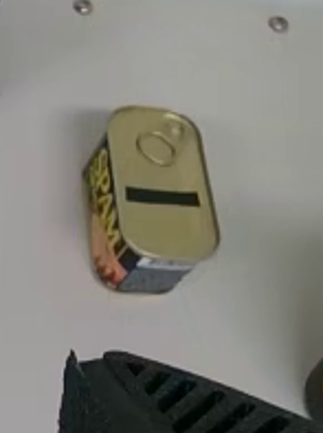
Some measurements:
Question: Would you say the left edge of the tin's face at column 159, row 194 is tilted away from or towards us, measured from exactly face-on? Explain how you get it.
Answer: Normal (right, down, forward): x=0.37, y=-0.55, z=-0.75
Result: Towards

